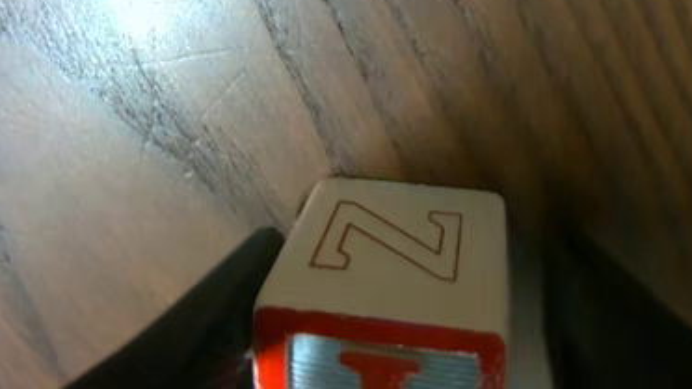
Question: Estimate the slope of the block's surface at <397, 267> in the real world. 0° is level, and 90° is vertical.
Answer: 85 deg

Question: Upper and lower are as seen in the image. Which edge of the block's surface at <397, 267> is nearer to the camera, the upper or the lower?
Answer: The lower edge

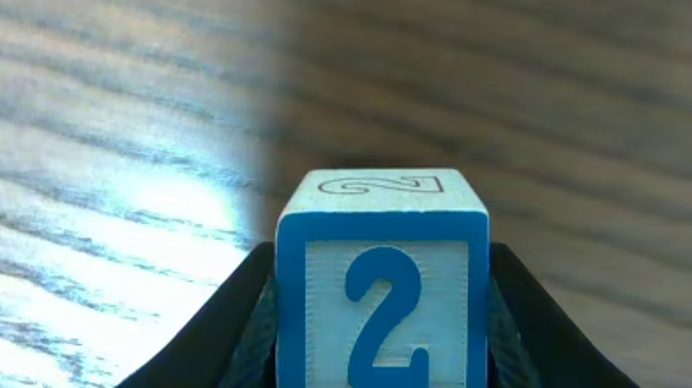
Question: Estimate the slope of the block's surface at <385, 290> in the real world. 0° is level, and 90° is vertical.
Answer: 1 deg

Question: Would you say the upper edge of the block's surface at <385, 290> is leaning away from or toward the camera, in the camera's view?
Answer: Toward the camera

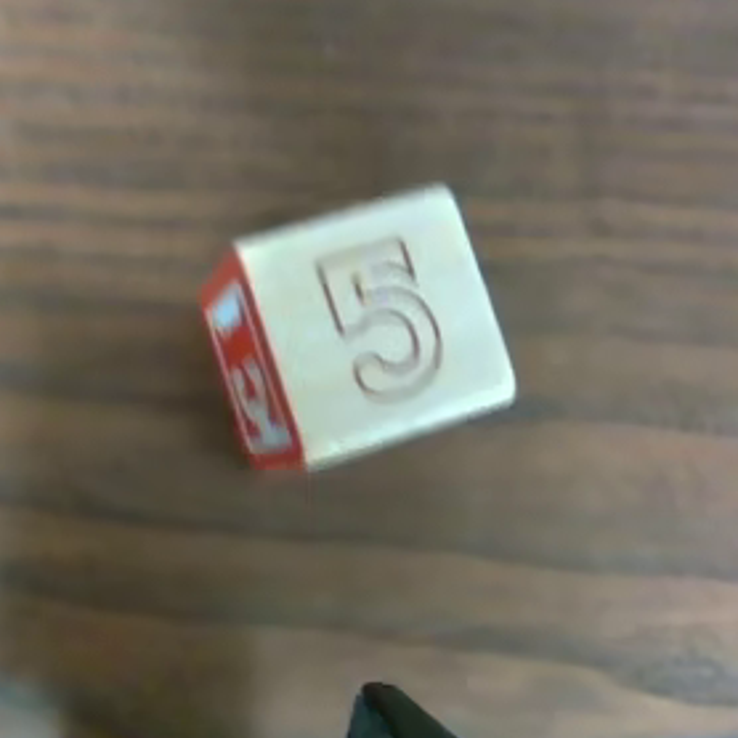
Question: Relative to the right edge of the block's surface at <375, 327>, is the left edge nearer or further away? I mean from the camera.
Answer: Nearer

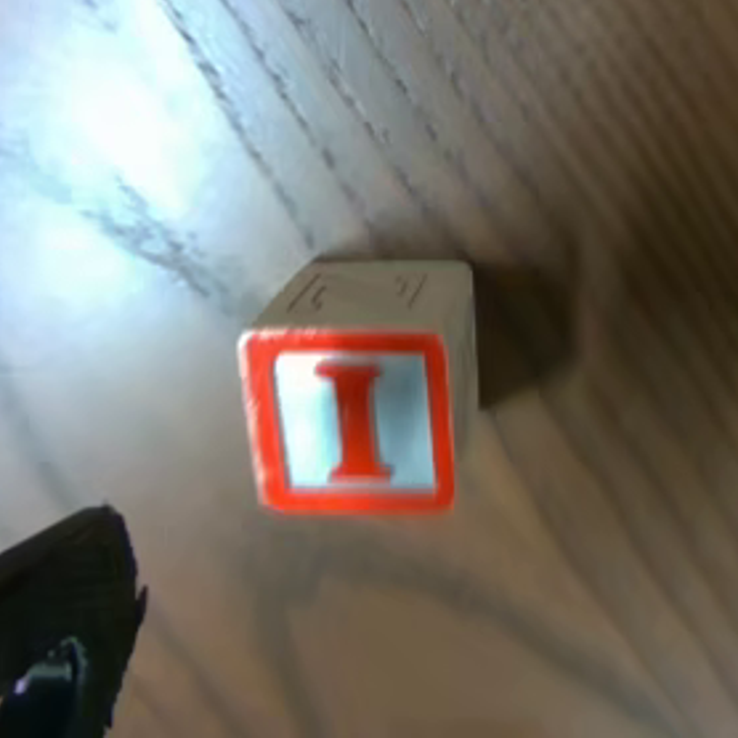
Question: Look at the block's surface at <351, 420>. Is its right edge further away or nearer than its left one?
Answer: Nearer

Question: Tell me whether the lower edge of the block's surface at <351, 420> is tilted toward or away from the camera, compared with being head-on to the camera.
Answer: Away from the camera

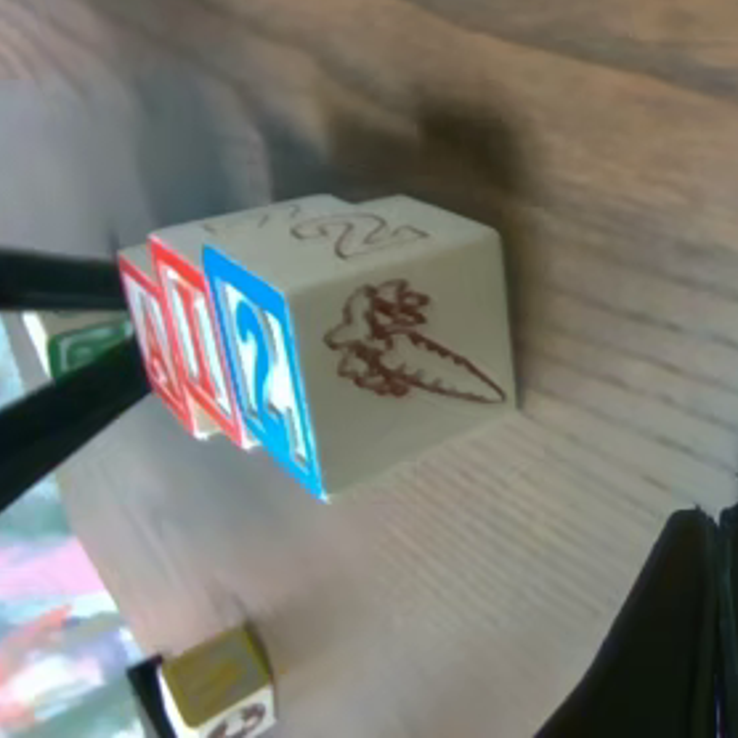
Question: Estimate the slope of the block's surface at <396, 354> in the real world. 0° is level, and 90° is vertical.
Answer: 89 deg

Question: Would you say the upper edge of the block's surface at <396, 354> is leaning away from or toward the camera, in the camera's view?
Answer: Toward the camera

